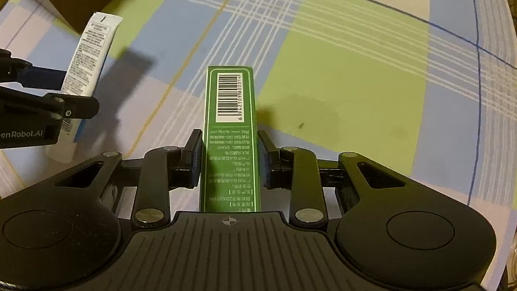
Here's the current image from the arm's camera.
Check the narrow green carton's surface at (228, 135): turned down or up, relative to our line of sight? up
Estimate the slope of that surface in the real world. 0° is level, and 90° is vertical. 12°
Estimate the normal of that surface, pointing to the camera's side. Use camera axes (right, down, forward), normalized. (0.02, -0.41, -0.91)
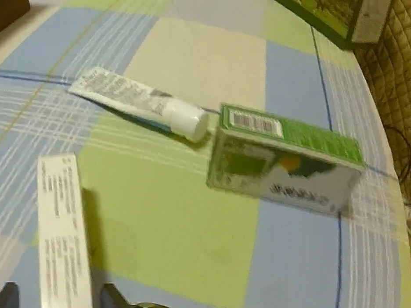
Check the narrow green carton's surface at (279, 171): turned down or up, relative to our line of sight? down
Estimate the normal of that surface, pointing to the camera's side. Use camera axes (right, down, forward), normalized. (-0.07, 0.69, -0.72)
